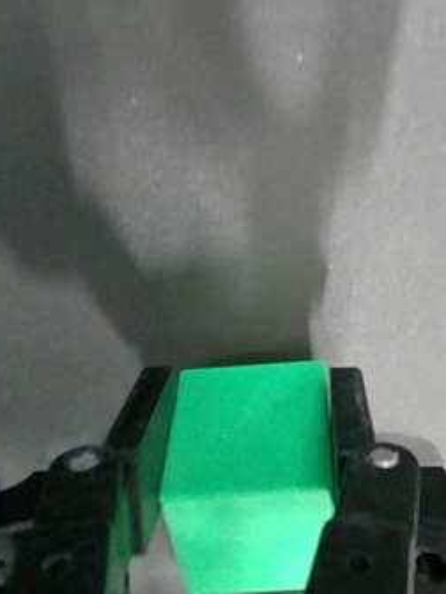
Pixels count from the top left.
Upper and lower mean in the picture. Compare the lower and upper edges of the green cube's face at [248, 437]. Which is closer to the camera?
The lower edge.
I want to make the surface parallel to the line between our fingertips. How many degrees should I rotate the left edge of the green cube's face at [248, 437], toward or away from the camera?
0°.
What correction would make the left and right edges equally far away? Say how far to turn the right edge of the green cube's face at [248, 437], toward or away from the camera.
Turn it 4° away from the camera.
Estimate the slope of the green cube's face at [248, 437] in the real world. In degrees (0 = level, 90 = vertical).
86°.
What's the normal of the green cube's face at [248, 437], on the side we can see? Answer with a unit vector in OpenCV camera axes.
x=-0.08, y=-0.71, z=-0.70
